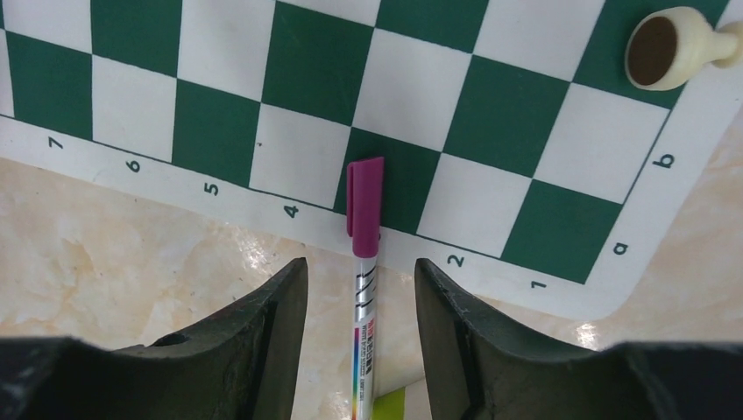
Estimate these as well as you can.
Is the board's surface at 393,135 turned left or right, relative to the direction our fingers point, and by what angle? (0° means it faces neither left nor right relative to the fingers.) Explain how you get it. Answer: Normal (right, down, forward): [-0.12, 0.32, -0.94]
Fingers: [0.00, -0.76, 0.65]
Result: Left by 8 degrees
